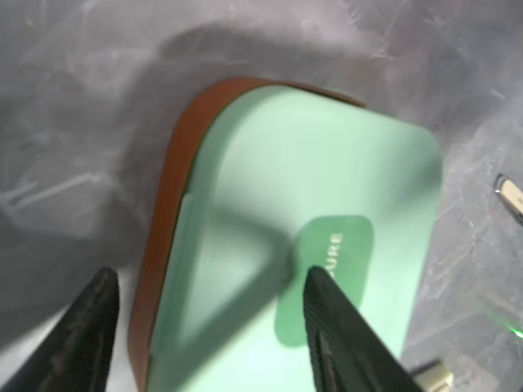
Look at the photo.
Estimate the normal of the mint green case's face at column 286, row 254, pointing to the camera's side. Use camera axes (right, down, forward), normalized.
(0.55, 0.37, -0.75)
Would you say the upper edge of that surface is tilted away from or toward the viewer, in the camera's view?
Toward.
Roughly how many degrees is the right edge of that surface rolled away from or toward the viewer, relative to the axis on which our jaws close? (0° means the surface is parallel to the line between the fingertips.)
Away by 26°.
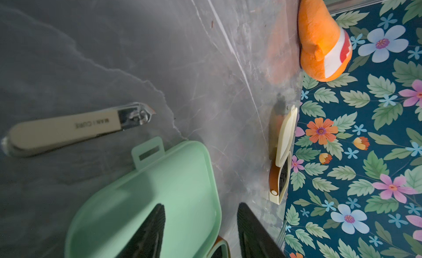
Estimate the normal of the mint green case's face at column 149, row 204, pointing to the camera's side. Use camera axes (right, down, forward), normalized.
(0.76, 0.11, -0.64)
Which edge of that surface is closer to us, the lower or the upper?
Upper.
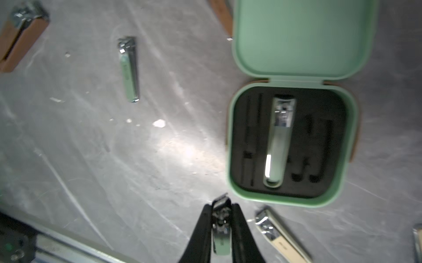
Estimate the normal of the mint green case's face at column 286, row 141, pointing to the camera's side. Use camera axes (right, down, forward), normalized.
(-0.13, 0.23, -0.96)
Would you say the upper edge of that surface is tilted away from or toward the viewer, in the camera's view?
Toward.
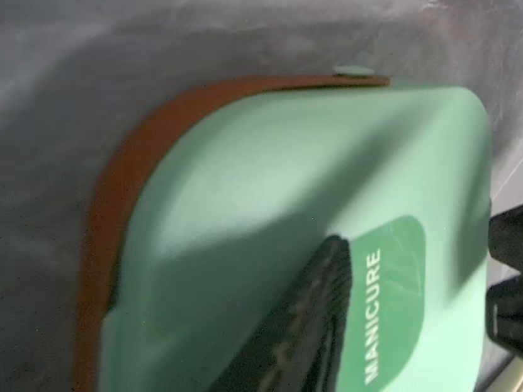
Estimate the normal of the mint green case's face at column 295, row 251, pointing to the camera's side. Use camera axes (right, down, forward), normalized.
(0.47, 0.22, -0.85)
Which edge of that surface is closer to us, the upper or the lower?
Upper.
